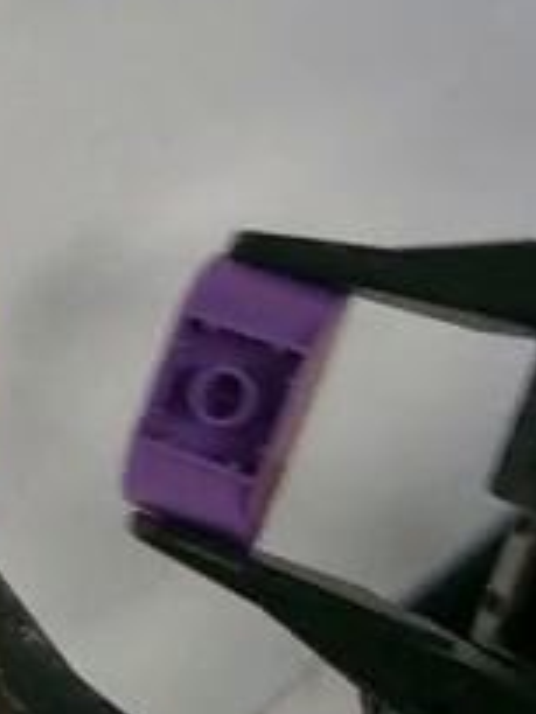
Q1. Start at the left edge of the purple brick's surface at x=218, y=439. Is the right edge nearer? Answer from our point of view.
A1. Yes

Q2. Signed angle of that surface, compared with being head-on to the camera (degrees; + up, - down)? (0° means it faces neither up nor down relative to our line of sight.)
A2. 6

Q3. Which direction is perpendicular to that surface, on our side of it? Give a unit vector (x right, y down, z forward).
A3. [-0.30, -0.15, -0.94]

